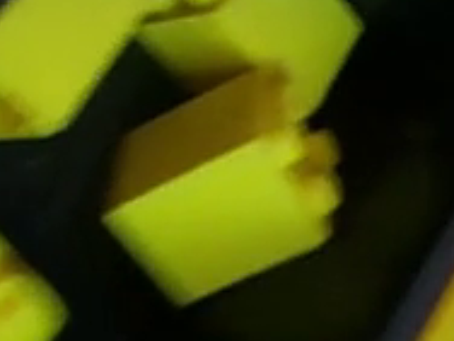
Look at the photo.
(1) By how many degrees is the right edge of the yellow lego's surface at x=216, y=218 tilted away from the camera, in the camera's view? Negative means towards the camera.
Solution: -2
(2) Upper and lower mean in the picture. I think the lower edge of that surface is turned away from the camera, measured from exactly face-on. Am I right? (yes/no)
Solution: Yes.
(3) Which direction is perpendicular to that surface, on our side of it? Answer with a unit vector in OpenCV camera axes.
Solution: x=-0.02, y=0.54, z=-0.84
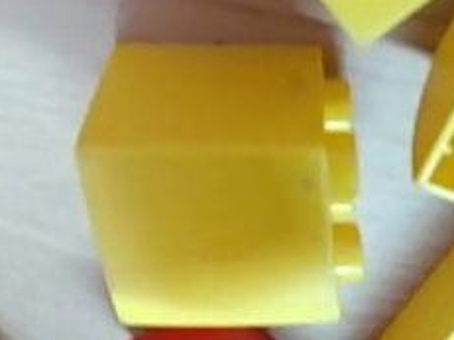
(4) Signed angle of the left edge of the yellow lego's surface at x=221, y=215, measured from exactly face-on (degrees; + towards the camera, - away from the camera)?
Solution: -6
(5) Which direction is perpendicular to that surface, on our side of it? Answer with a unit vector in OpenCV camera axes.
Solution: x=-0.08, y=0.54, z=-0.84
